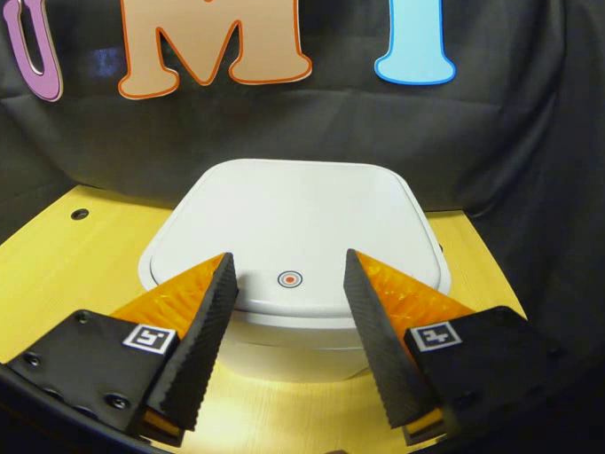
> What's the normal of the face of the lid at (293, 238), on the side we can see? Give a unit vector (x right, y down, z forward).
x=0.03, y=-0.70, z=-0.71
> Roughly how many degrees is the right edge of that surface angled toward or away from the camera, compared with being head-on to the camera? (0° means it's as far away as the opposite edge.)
Away from the camera by 1 degree
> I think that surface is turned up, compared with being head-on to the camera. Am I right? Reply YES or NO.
YES
